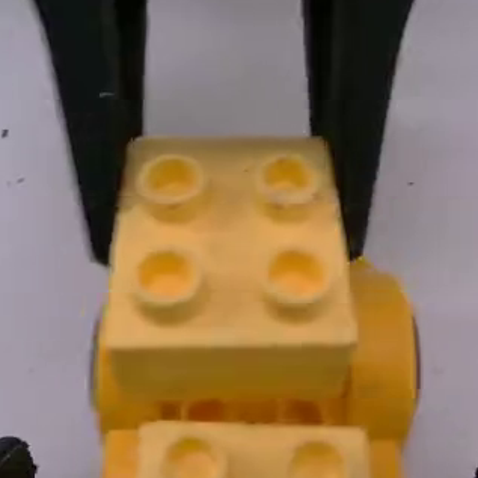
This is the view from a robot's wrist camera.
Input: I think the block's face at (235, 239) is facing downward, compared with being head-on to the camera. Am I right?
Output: no
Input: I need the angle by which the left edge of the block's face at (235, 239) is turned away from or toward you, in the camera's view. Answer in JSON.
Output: {"direction": "away", "degrees": 1}
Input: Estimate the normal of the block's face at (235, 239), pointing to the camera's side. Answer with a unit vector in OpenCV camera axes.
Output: [-0.01, -0.55, -0.83]
